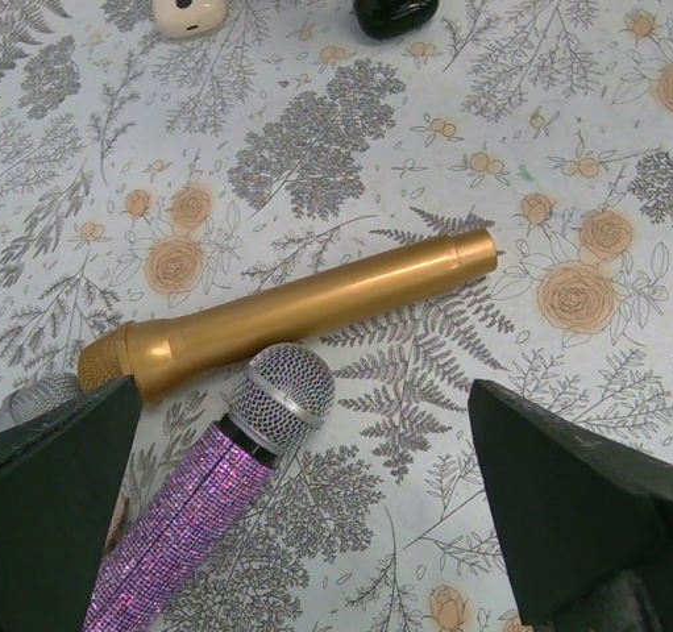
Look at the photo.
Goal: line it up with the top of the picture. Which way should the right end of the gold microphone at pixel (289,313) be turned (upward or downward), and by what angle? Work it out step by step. Ends: right (494,244); left (80,384)
Result: turn it 19 degrees downward
